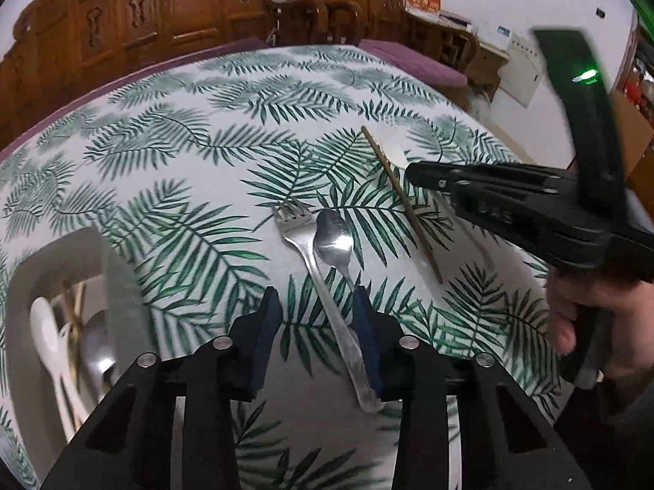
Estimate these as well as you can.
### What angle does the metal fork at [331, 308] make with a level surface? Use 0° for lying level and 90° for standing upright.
4 degrees

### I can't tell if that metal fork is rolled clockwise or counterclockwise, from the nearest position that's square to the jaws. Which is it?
counterclockwise

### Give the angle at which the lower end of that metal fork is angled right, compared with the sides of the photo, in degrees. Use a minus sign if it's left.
23

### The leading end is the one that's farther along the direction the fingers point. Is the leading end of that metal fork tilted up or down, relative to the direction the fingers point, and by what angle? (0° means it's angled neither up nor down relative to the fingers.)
up by 45 degrees

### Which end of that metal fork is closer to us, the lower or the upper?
the lower end

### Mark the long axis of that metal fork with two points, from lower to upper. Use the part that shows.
[375, 413] and [287, 202]

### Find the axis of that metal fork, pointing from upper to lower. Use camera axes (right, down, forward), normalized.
x=0.37, y=0.84, z=-0.40

